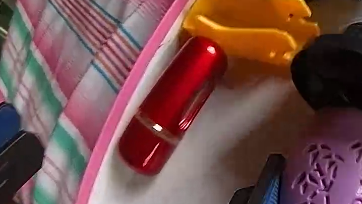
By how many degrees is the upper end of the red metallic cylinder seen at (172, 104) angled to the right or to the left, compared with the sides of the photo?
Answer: to the right by 33 deg
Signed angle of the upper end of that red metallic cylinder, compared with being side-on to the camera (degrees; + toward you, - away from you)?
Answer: -4
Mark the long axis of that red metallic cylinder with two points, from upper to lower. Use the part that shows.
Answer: (216, 40) and (133, 170)
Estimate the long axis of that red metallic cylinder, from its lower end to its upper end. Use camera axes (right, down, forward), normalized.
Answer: x=0.56, y=-0.82, z=0.09
